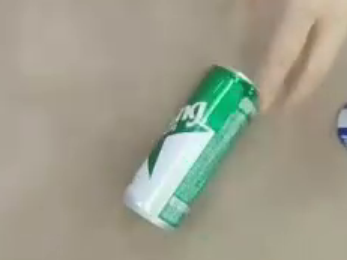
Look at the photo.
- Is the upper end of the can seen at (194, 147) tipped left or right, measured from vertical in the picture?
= Right.
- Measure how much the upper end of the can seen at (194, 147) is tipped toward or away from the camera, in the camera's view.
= Away by 1°.
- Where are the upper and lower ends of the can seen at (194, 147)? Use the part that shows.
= (243, 75) and (146, 219)
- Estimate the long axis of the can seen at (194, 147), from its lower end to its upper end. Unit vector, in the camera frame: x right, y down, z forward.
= x=0.55, y=-0.83, z=0.03
